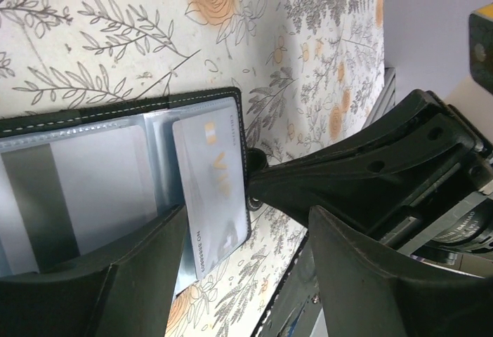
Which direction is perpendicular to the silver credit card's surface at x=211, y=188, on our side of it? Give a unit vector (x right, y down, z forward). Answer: [0.83, 0.12, -0.55]
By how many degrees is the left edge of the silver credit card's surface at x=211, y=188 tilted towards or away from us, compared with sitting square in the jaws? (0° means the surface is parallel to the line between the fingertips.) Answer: 57° towards us
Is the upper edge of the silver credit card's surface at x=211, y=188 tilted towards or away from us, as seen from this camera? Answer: towards us
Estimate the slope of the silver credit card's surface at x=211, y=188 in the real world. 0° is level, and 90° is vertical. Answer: 2°
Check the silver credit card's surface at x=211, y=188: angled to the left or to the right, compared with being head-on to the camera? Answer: to the right
